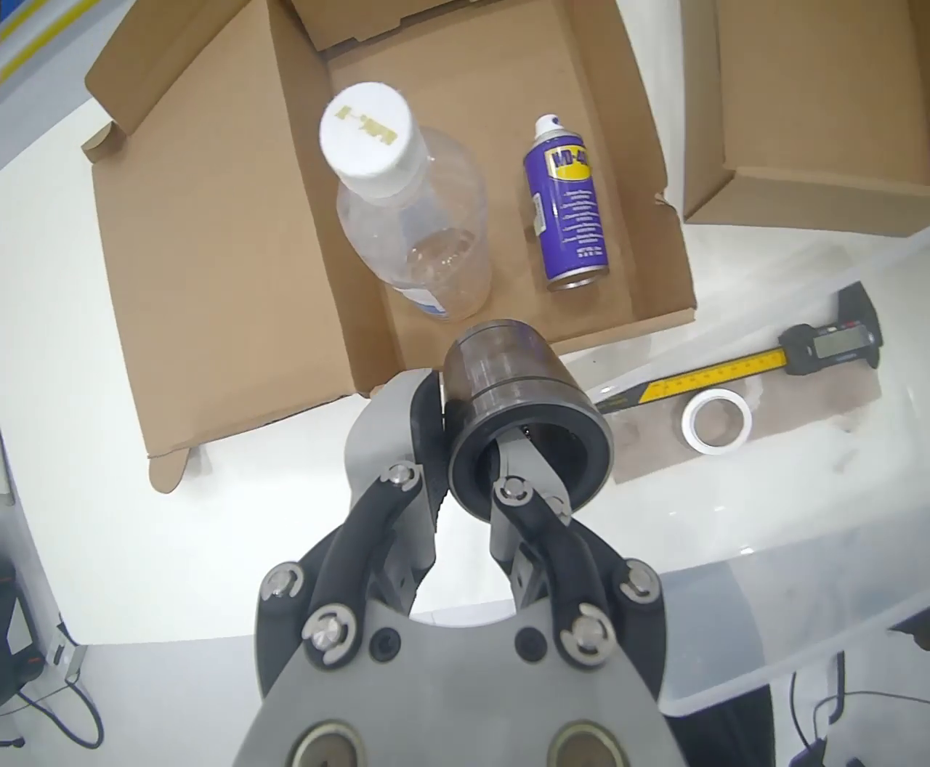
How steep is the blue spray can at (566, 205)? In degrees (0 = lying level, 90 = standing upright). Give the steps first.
Ends: upper (548, 113); lower (581, 285)
Axis, lower to upper (right, down, forward): (-0.18, -0.98, -0.01)
Up: (-0.13, 0.04, -0.99)
Result: 0°
